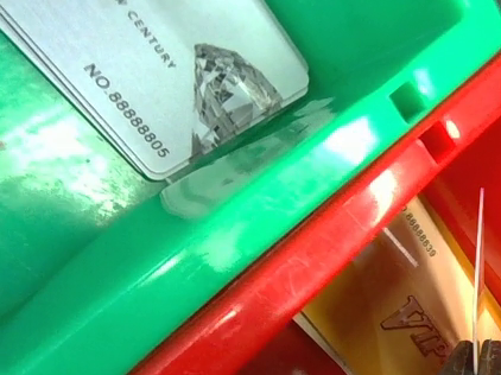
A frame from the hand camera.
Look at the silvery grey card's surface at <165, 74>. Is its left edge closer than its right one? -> Yes
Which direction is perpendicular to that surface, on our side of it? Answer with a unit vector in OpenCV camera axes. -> (0.26, -0.05, -0.96)
